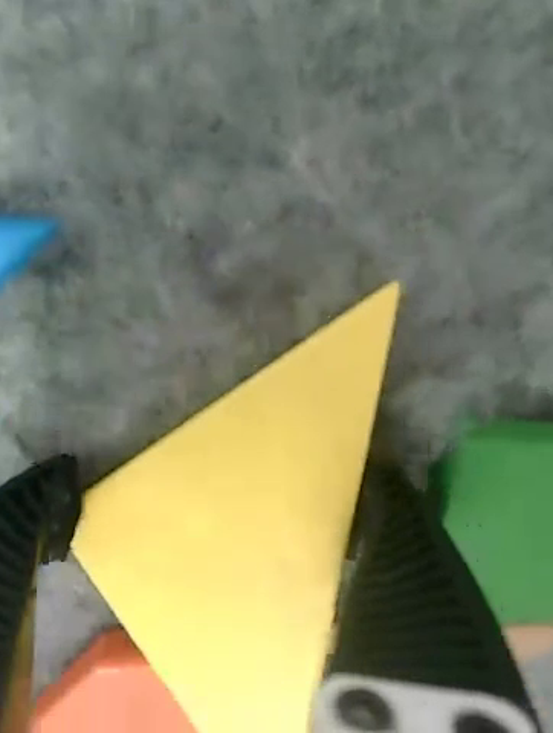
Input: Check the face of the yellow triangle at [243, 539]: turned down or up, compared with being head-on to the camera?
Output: Down
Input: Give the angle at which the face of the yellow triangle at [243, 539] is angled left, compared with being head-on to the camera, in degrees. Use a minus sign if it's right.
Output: 0
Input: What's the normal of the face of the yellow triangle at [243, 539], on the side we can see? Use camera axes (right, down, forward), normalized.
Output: x=0.05, y=0.24, z=-0.97
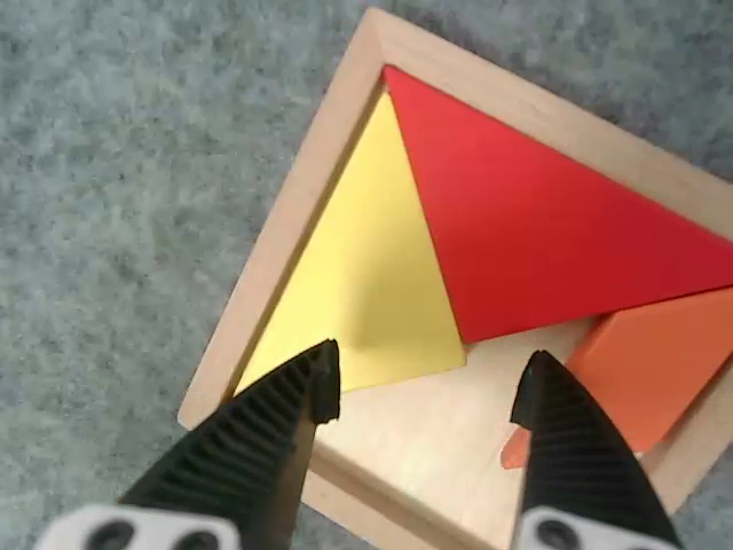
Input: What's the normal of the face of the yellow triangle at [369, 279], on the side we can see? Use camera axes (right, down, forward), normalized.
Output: x=-0.27, y=0.15, z=-0.95
